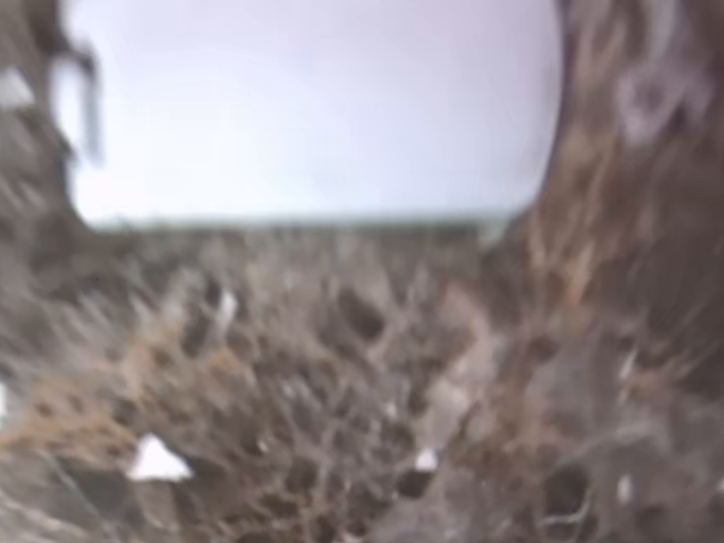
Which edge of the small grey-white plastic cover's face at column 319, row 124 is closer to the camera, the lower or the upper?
The lower edge.

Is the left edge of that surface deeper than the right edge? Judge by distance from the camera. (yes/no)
No.

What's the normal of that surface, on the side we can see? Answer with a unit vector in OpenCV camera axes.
x=0.29, y=-0.23, z=-0.93

